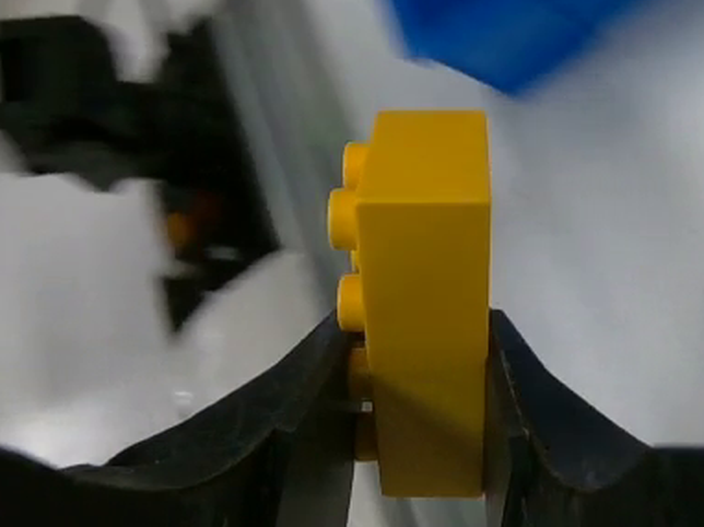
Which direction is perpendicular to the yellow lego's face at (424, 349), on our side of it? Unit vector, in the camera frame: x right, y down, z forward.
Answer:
(-0.09, 0.58, -0.81)
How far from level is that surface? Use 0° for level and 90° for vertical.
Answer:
51°
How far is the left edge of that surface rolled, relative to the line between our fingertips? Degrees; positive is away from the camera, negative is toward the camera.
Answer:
-2
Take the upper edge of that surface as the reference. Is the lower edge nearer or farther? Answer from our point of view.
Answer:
farther
